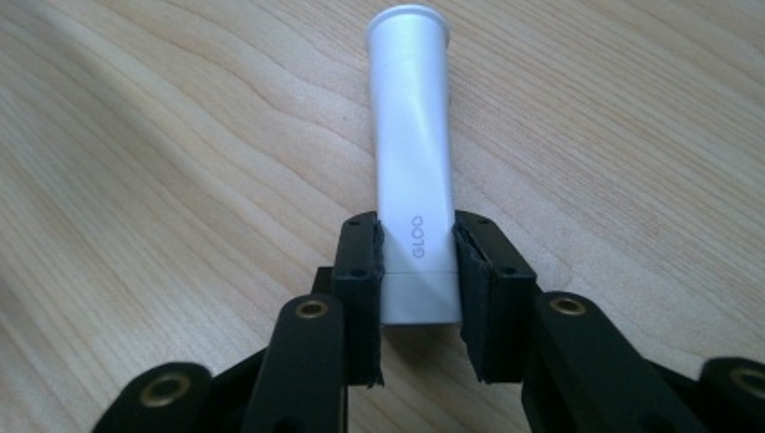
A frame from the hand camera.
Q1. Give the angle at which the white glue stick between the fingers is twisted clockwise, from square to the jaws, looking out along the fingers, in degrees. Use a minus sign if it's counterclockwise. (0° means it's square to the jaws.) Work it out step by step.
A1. Ends: upper (408, 5); lower (419, 323)
Axis, lower to upper (right, down, forward): [-0.02, -0.99, 0.16]
Fingers: [-0.01, -0.31, 0.95]
Result: -2

